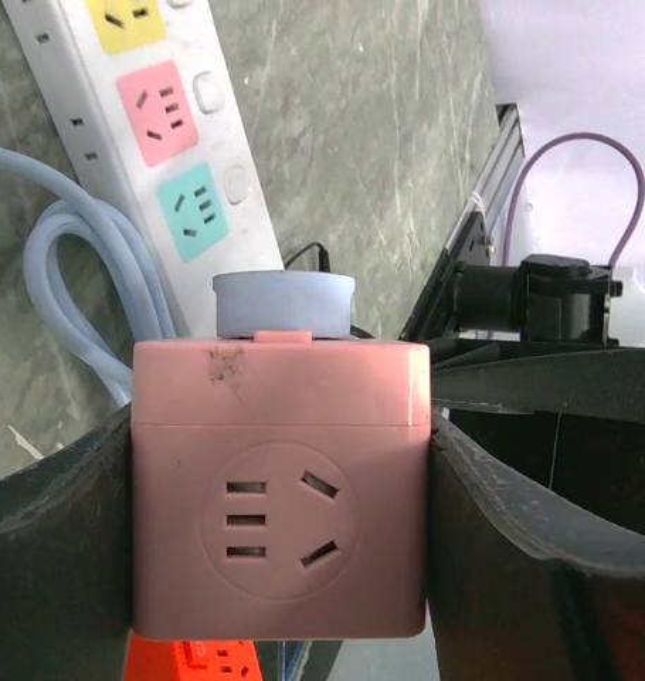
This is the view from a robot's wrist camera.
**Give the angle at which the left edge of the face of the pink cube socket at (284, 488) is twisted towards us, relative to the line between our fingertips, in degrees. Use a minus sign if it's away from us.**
2

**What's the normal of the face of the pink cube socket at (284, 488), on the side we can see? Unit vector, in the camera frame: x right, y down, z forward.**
[0.05, 0.00, -1.00]

